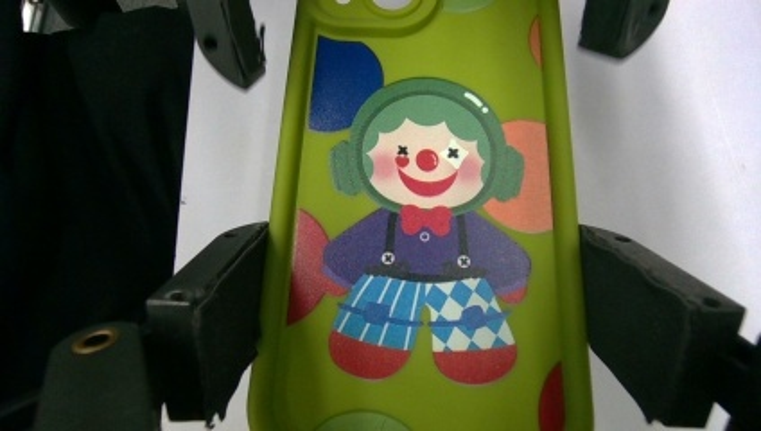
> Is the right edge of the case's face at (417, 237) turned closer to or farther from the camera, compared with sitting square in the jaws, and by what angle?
2° closer.
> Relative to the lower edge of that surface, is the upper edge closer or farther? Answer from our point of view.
Farther.
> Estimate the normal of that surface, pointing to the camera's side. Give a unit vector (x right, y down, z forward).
(-0.03, -0.22, -0.98)
